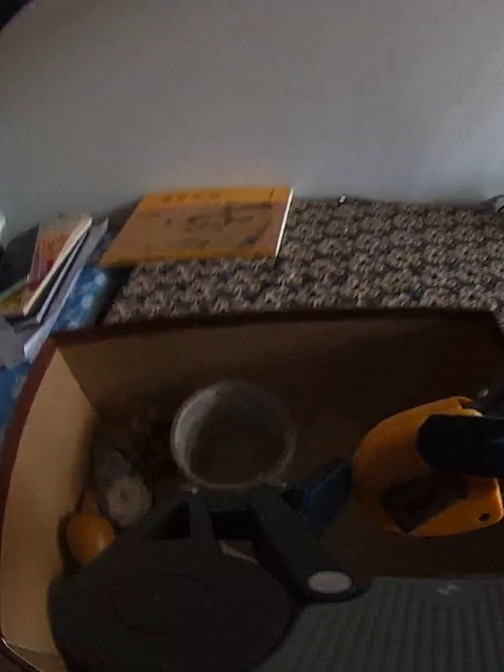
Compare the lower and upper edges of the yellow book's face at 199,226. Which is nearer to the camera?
lower

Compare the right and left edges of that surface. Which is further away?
left

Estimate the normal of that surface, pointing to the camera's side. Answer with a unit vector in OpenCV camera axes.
[-0.14, -0.68, -0.72]

